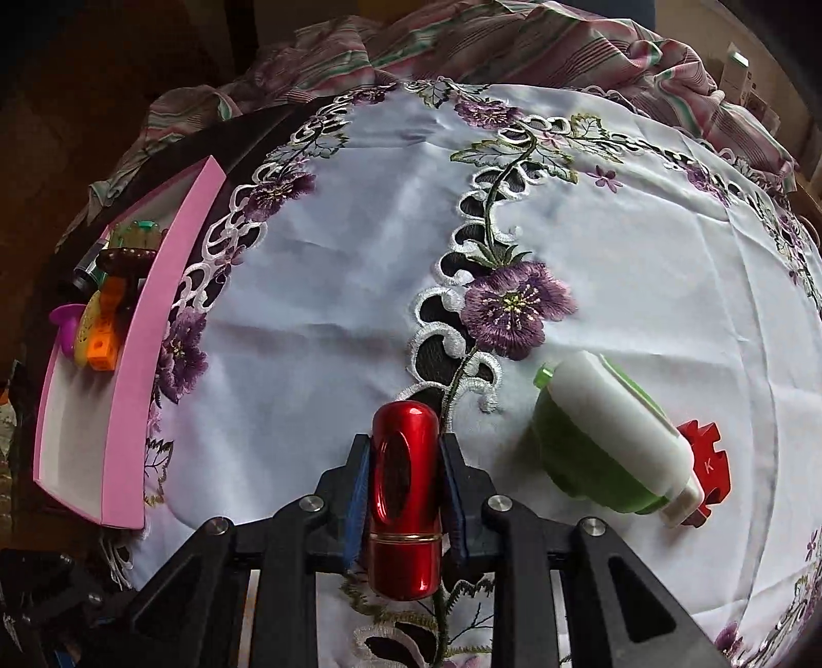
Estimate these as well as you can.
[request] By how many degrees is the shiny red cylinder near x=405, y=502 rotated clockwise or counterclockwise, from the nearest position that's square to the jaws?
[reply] clockwise by 1°
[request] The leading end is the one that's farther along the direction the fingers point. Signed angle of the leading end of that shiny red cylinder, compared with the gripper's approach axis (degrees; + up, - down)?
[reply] 52
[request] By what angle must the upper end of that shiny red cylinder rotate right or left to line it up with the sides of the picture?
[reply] turn it left by 1°
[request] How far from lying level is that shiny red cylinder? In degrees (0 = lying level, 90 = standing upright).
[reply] 2°
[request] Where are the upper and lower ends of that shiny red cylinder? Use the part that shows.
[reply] x=406, y=400 and x=403, y=601
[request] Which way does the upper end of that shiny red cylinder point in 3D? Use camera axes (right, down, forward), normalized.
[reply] [0.00, -0.88, 0.47]
